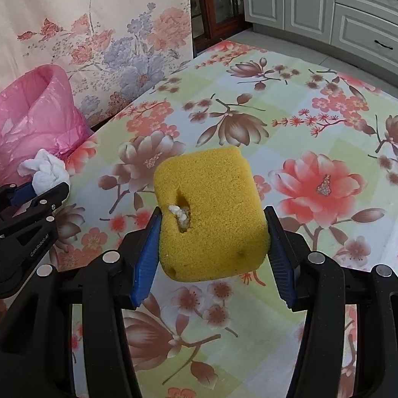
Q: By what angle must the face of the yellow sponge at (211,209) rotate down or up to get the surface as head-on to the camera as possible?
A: Turn it 19 degrees down
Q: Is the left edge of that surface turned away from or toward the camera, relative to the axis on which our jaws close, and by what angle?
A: 6 degrees away from the camera
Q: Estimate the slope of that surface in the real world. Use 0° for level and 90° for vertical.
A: 7 degrees
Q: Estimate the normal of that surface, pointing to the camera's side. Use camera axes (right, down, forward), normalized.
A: x=-0.16, y=-0.36, z=-0.92
